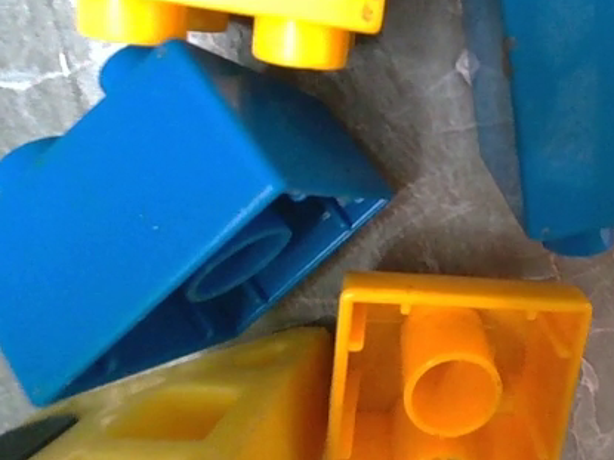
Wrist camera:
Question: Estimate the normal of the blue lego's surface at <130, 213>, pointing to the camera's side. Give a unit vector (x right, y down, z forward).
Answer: [-0.35, 0.08, -0.93]

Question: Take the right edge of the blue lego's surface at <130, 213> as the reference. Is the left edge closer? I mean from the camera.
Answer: No

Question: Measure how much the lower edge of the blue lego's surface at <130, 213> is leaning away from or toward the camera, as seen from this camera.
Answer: 3° away from the camera

